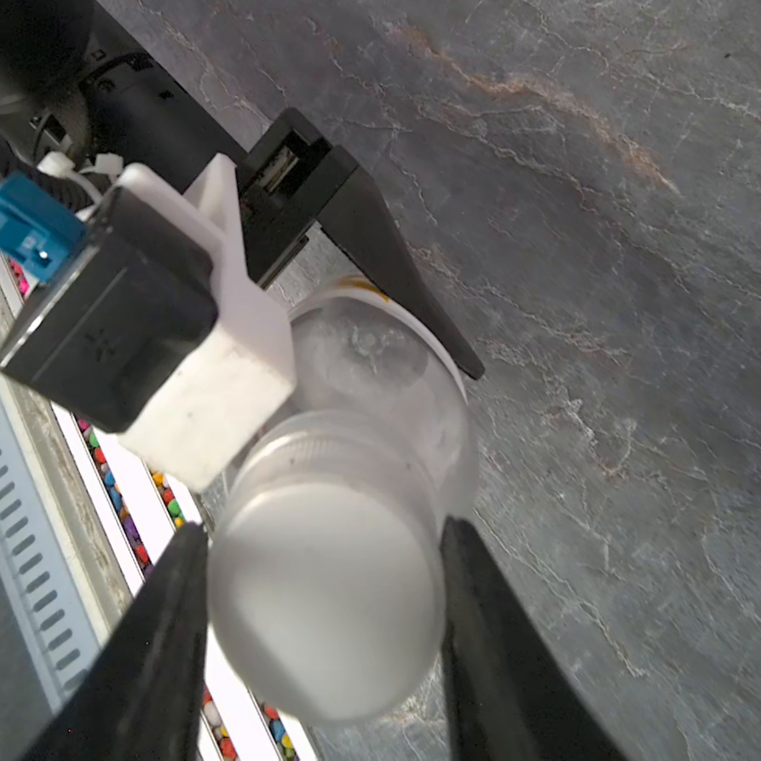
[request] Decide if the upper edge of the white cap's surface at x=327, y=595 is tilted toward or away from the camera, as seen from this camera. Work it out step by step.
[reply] Normal (right, down, forward): [0.02, 0.28, -0.96]
Result: Toward the camera.
